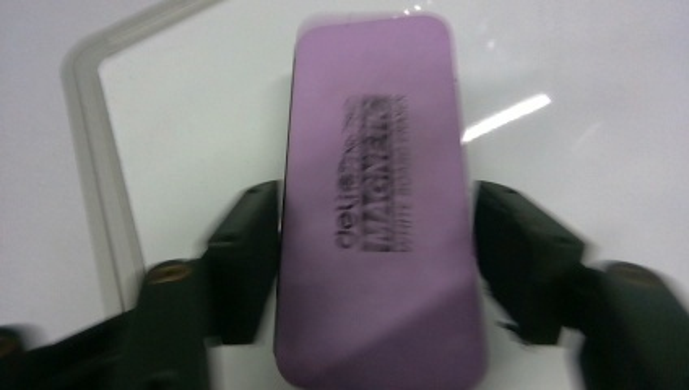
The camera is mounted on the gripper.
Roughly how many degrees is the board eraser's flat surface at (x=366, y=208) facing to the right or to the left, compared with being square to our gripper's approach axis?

2 deg left

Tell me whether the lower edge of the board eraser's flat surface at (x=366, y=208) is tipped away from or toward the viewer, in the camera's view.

toward

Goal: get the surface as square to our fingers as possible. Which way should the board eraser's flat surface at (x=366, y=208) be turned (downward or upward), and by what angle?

turn it 32 deg down

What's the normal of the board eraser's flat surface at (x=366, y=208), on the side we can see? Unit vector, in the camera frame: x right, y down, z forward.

x=-0.03, y=-0.24, z=-0.97

